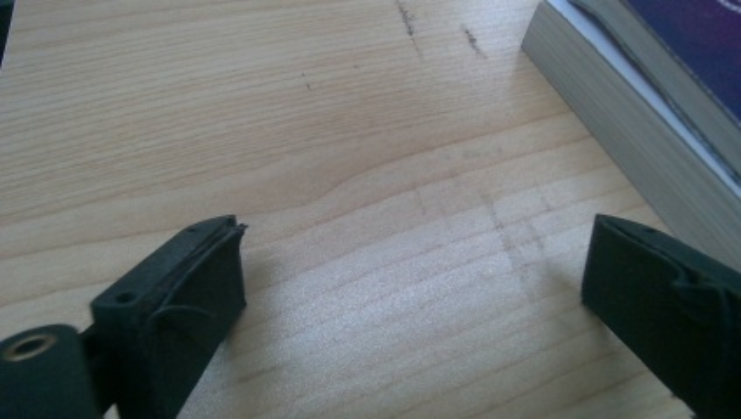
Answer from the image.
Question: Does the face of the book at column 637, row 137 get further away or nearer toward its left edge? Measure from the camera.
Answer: further away

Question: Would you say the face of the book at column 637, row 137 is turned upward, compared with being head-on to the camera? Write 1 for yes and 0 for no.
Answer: 0

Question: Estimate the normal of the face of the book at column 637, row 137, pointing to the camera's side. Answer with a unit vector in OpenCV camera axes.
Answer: (-0.93, 0.31, -0.20)

